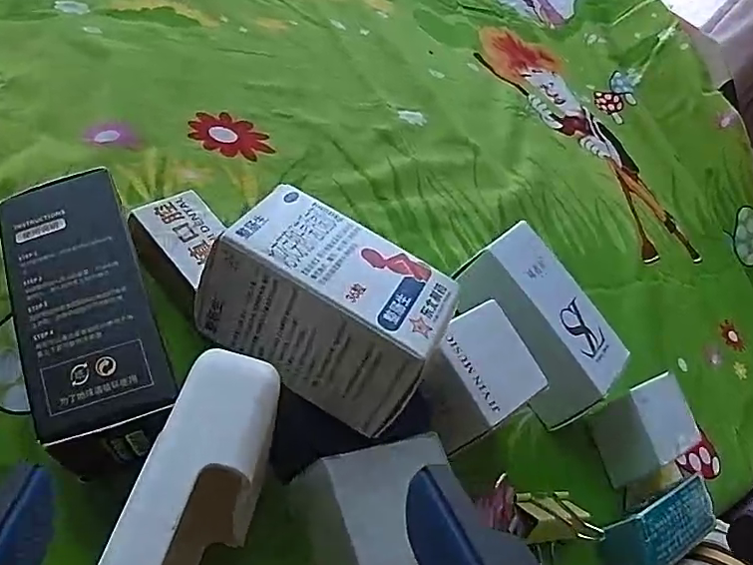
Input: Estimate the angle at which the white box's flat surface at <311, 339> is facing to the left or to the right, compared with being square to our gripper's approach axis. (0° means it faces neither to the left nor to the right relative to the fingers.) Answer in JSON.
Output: {"direction": "left", "degrees": 35}
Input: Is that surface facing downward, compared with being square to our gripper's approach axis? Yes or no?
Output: Yes.
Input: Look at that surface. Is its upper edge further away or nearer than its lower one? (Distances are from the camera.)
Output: Nearer.
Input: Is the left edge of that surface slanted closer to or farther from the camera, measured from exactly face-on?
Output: Farther.
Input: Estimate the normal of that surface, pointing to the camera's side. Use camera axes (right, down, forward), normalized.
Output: x=-0.35, y=0.47, z=-0.81
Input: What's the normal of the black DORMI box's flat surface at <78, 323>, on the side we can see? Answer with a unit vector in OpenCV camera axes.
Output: x=0.18, y=-0.53, z=-0.83
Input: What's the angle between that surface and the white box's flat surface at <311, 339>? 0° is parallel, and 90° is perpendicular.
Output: 69°.
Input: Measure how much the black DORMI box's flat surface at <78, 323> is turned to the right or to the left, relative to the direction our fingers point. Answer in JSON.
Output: {"direction": "left", "degrees": 3}
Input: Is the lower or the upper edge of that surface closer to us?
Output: Lower.
